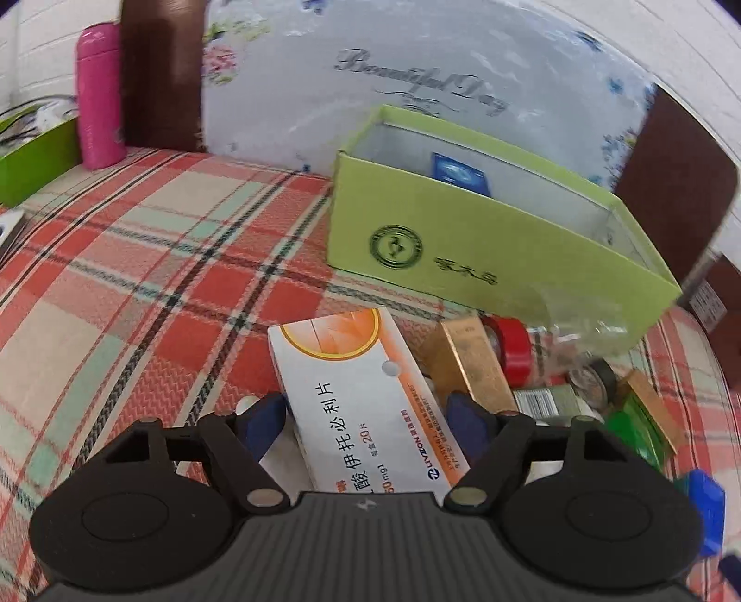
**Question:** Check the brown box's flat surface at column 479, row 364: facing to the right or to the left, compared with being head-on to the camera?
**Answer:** Right

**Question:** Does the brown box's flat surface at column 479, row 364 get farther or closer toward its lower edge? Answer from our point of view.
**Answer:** Closer

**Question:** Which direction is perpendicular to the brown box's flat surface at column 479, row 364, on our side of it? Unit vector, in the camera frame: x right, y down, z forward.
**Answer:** x=0.24, y=-0.52, z=-0.82

